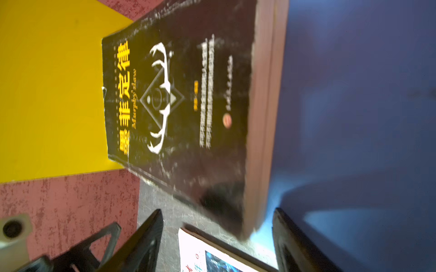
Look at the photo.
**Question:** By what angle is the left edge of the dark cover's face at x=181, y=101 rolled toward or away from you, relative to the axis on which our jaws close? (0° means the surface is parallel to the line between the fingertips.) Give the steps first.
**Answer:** Normal (right, down, forward): [-0.61, 0.06, -0.79]
Line between the fingertips: [1.00, 0.00, 0.03]
Result: 40° away

